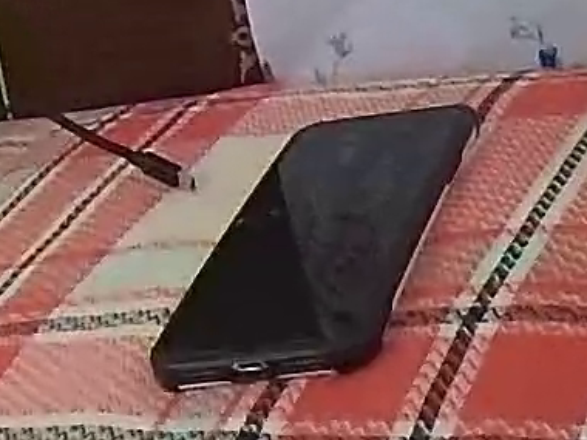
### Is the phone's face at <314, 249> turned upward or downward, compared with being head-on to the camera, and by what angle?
60° up

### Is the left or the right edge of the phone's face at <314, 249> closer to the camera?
Right

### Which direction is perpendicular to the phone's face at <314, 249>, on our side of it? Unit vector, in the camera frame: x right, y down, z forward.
[-0.26, -0.85, -0.45]

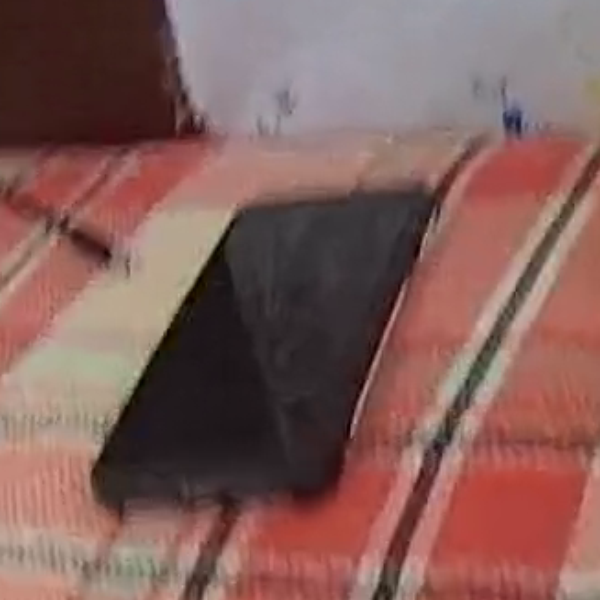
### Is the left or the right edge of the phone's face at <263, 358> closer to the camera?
Right

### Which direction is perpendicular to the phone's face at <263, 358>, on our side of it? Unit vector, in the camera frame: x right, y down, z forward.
[-0.25, -0.83, -0.49]

